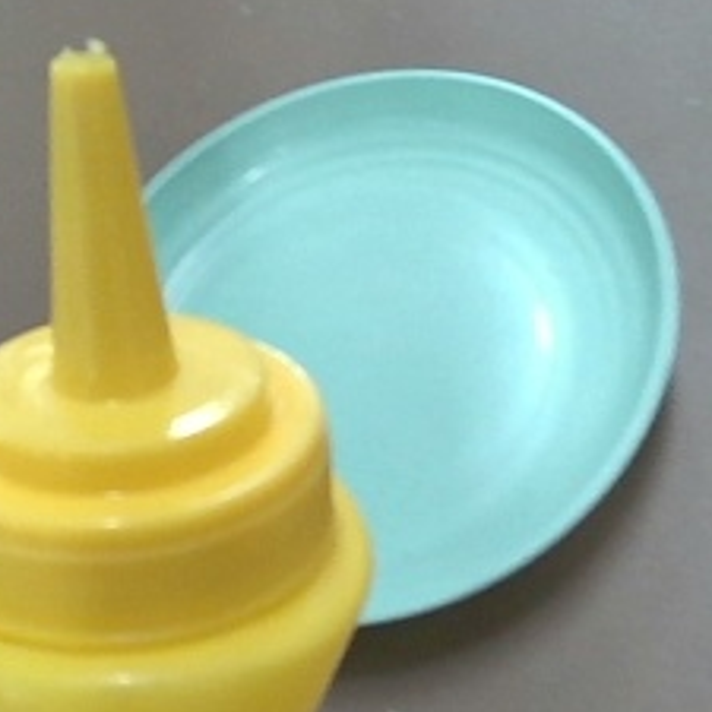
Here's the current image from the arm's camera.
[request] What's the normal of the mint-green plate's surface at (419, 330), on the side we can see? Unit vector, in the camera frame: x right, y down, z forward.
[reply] x=-0.27, y=-0.47, z=-0.84
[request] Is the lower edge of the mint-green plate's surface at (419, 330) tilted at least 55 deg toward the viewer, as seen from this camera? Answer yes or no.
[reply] No
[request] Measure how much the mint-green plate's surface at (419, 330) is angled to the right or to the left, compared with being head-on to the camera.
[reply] 15 deg left
